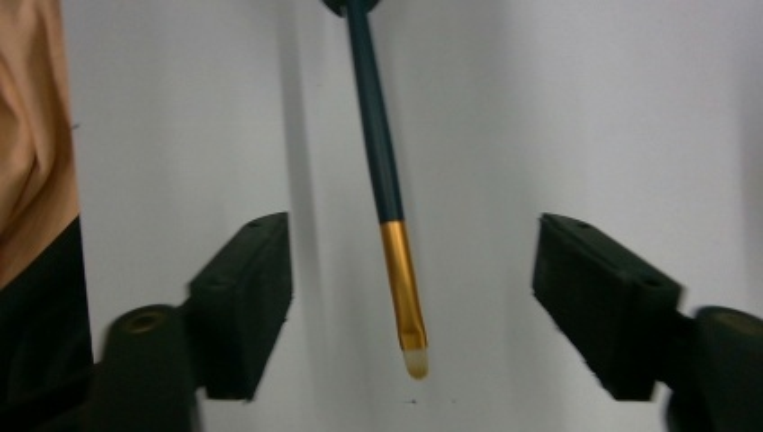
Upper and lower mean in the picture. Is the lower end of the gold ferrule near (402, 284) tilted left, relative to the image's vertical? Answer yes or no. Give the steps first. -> Ends: lower (414, 349); upper (391, 221)
Result: No.
